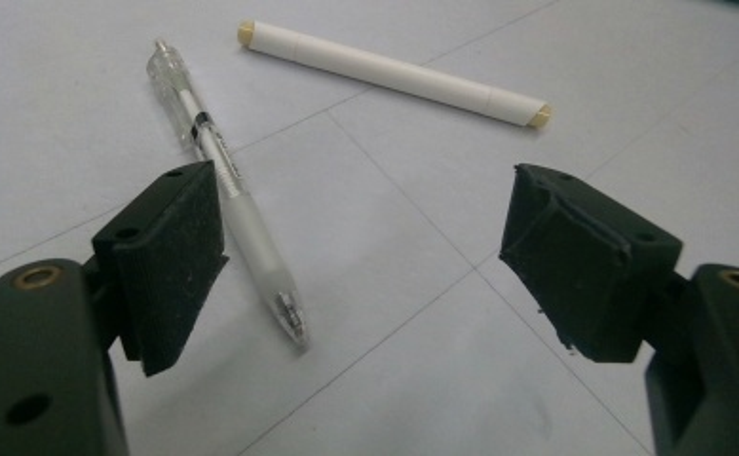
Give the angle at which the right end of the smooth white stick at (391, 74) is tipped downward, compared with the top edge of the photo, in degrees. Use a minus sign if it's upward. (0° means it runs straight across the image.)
15
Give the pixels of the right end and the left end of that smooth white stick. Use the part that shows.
(549, 118) and (237, 32)
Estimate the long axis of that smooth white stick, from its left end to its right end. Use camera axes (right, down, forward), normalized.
[0.96, 0.29, 0.03]
